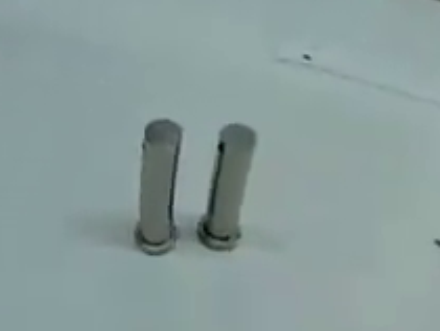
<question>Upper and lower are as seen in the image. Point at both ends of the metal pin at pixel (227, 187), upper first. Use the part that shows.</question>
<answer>(243, 125) and (215, 250)</answer>
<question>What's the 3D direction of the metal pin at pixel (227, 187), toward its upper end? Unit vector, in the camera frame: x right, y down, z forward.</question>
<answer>x=0.18, y=-0.78, z=-0.60</answer>
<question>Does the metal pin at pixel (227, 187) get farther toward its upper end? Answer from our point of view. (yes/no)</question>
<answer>no</answer>
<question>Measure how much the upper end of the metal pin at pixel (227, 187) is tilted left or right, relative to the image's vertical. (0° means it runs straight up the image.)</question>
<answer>13° right</answer>
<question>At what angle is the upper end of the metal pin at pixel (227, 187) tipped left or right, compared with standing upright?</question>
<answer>0°</answer>
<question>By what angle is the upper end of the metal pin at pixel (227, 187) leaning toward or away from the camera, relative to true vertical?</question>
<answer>1° away</answer>
